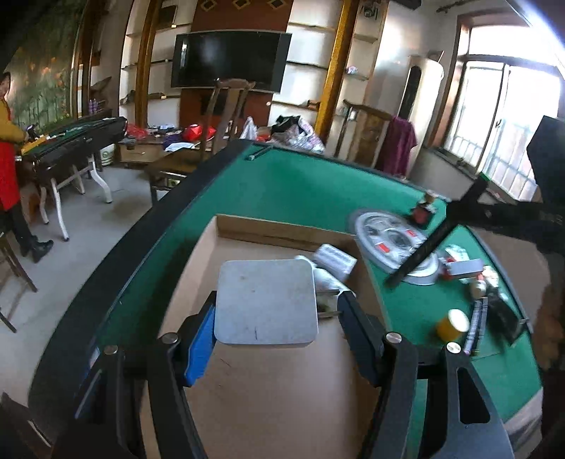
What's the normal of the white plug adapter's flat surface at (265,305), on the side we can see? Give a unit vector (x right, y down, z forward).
(0.02, -0.57, -0.82)
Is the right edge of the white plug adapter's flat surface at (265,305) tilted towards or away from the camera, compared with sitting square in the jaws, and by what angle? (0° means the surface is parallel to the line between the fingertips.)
0 deg.
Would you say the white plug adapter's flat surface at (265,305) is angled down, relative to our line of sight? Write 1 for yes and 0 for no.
0
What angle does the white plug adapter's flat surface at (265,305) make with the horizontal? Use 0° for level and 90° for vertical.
21 deg.
